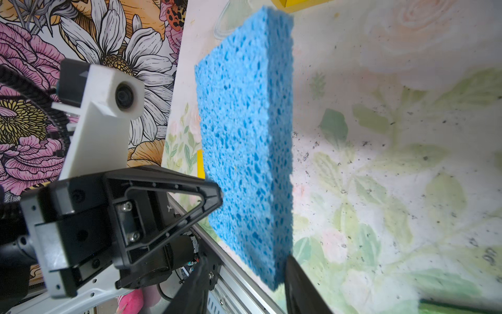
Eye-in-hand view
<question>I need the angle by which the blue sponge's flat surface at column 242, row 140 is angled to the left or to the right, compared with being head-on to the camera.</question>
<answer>55 degrees to the left</answer>
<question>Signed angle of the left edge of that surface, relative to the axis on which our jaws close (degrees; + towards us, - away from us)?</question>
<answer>-54</answer>
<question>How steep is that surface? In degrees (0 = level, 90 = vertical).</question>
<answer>18 degrees</answer>
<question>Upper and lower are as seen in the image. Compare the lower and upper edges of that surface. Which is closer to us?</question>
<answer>the upper edge</answer>
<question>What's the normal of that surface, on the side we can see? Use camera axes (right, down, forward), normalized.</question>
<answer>x=-0.79, y=0.15, z=-0.60</answer>
